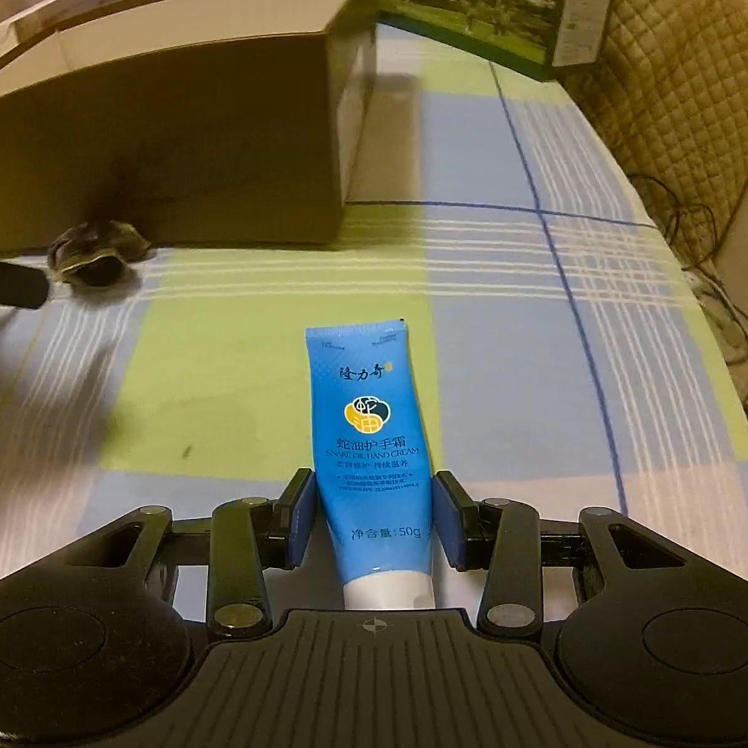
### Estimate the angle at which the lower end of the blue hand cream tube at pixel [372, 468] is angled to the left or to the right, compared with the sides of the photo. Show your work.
Ends: lower [390, 613]; upper [355, 323]
Result: Right by 7 deg

